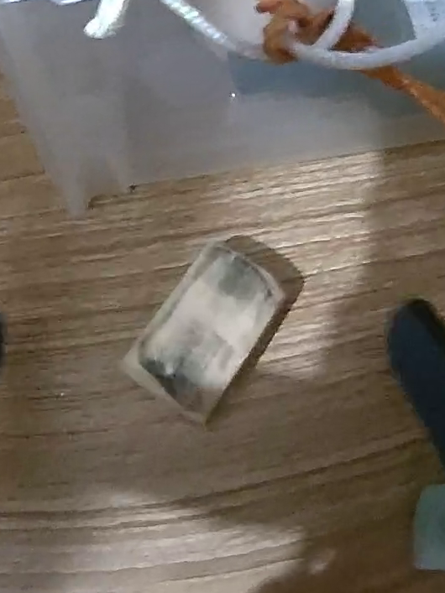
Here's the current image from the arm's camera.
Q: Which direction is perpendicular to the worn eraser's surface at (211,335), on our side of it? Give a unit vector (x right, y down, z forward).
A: [0.02, -0.32, -0.95]
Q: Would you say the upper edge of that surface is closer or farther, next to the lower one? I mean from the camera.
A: farther
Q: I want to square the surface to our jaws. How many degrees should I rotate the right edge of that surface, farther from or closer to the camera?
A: turn it farther from the camera by 3°
